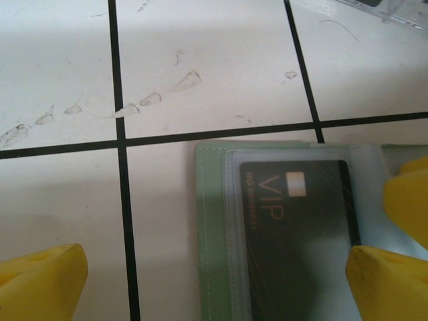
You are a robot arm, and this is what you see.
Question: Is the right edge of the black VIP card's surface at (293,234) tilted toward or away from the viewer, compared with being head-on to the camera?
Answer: Away

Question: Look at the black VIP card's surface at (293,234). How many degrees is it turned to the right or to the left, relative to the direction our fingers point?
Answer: 11° right

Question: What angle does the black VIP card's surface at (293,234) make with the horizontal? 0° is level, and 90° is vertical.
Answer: 1°

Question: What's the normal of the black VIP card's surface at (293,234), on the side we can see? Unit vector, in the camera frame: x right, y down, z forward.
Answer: [0.15, -0.22, -0.96]

